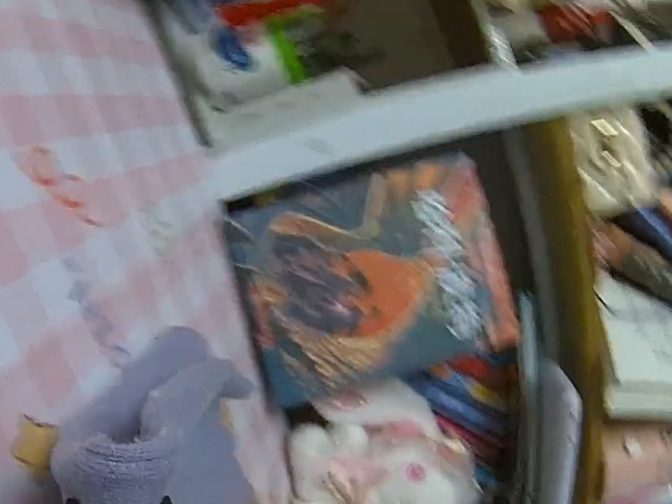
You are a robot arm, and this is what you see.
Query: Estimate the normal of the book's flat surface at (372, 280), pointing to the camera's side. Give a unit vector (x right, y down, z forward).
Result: [0.14, -0.10, -0.98]
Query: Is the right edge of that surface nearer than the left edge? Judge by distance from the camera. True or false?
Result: false
